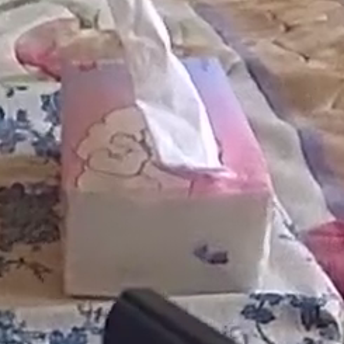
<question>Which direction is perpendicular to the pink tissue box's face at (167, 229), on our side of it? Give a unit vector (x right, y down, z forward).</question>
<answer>[0.13, 0.34, -0.93]</answer>
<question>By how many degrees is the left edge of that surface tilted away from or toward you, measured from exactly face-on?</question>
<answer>8° toward</answer>
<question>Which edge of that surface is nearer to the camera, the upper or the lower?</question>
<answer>upper</answer>
